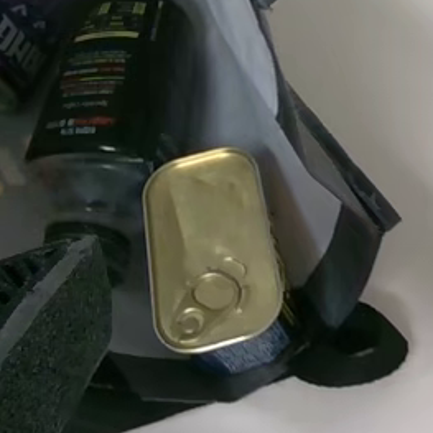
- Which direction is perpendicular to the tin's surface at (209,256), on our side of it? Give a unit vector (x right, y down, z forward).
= (-0.25, -0.48, -0.84)
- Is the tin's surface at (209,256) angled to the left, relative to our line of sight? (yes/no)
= Yes.
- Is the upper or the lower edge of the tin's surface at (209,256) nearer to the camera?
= Lower.
